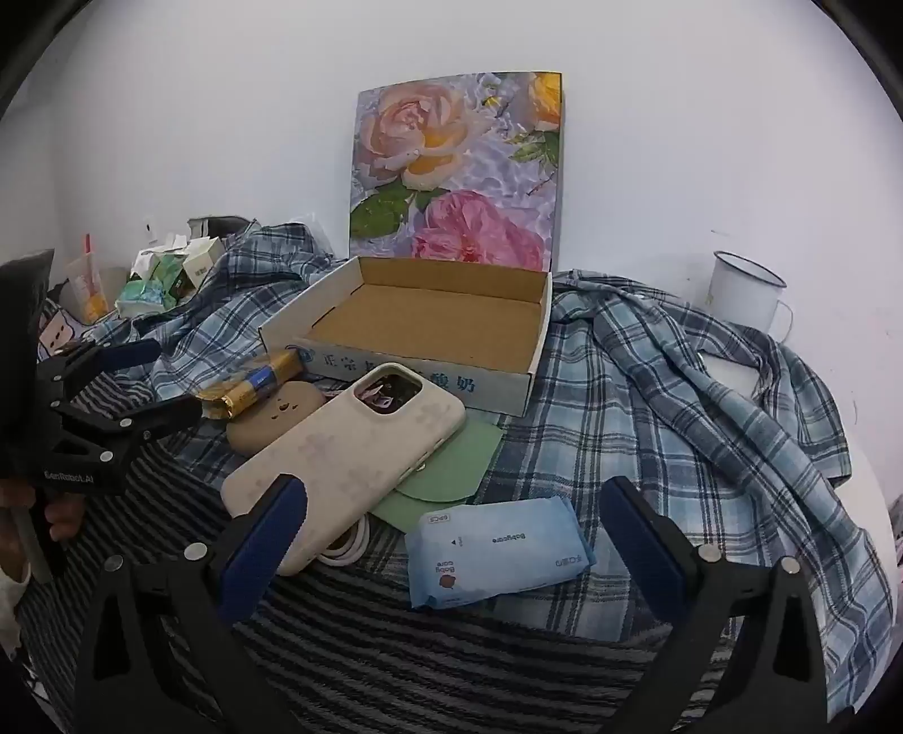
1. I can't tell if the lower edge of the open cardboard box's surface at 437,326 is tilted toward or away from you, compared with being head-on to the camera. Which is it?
toward
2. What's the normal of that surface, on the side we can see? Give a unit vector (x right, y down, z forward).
(-0.03, -0.78, -0.63)
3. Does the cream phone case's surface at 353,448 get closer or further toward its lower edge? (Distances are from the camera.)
closer
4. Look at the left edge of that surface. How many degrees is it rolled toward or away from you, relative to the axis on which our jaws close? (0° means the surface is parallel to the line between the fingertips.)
1 deg toward
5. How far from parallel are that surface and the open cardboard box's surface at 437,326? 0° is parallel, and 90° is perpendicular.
3 deg
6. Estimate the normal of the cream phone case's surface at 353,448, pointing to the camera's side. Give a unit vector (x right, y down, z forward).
(0.02, -0.76, -0.65)
